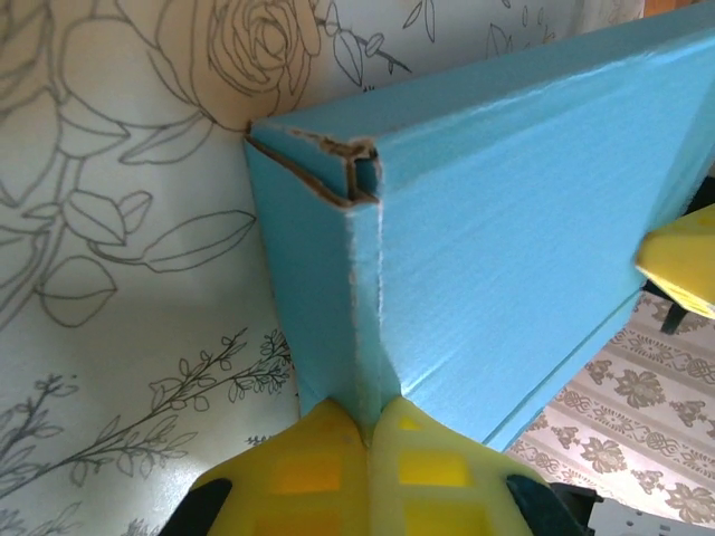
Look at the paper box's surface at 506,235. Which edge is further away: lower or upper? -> Lower
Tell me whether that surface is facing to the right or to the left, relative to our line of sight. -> Right
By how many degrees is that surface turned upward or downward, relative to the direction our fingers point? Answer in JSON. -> {"direction": "down", "degrees": 10}
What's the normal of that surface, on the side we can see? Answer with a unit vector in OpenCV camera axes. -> x=0.64, y=0.43, z=-0.63
